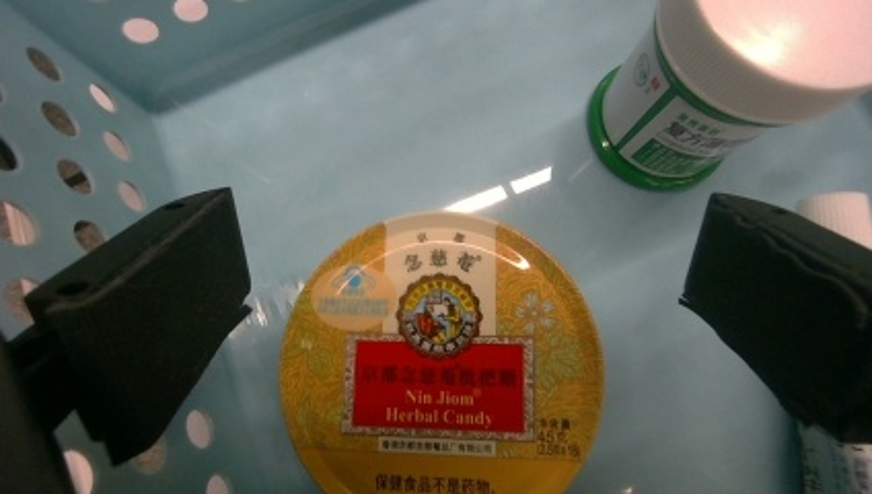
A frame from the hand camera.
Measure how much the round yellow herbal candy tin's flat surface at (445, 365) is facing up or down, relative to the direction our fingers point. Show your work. Normal (right, down, forward): (-0.05, -0.17, -0.99)
Fingers: (0.00, -0.30, 0.95)
Result: Up by 27°
